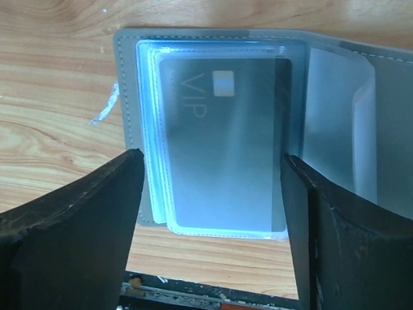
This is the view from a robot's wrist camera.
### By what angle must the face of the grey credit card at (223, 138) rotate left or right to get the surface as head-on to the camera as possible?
Turn it 10 degrees right.

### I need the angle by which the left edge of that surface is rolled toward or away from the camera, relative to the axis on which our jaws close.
8 degrees away.

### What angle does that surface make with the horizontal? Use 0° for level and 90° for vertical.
1 degree.

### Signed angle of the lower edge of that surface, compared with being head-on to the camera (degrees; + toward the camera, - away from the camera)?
-26

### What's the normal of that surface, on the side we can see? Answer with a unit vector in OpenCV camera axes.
(-0.20, 0.47, -0.86)

